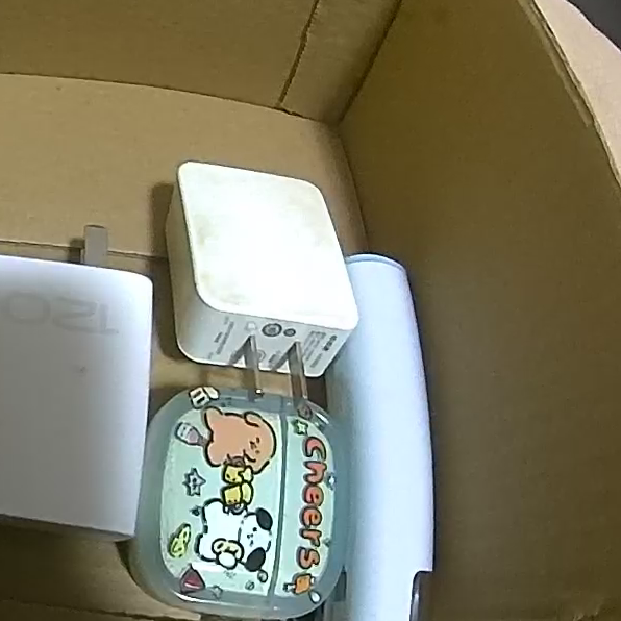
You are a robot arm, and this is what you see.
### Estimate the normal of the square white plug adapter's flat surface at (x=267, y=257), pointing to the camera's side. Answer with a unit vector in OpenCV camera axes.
[0.40, -0.53, -0.75]

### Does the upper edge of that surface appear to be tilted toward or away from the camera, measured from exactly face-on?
away

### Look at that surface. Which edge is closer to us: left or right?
left

